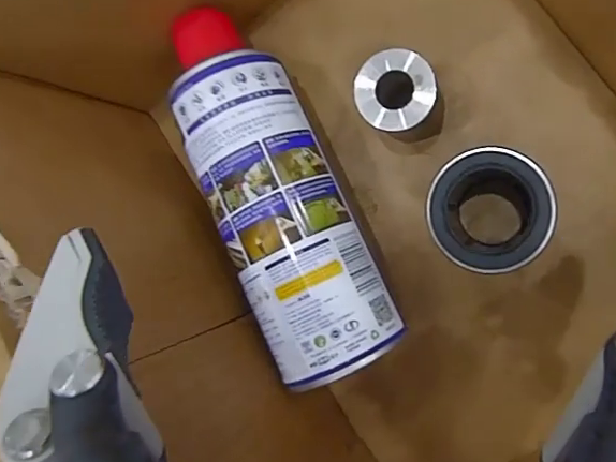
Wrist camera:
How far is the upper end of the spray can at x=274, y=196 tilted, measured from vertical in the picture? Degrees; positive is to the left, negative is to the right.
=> 23
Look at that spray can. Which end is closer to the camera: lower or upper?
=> Lower.
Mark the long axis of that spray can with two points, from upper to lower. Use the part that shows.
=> x=193, y=8 and x=350, y=374
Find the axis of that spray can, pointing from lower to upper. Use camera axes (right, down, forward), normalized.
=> [-0.39, -0.91, 0.13]
